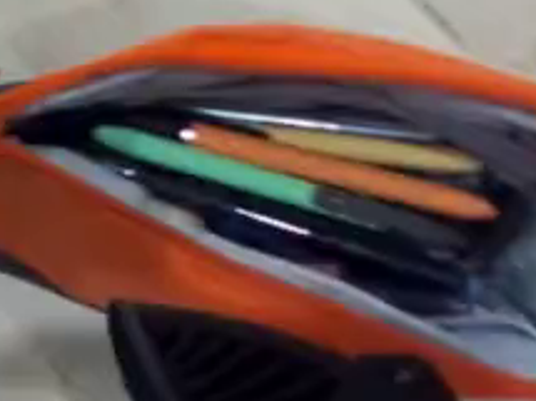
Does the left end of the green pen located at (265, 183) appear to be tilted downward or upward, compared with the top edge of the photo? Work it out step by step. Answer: Ends: left (92, 132); right (463, 241)
Result: Up
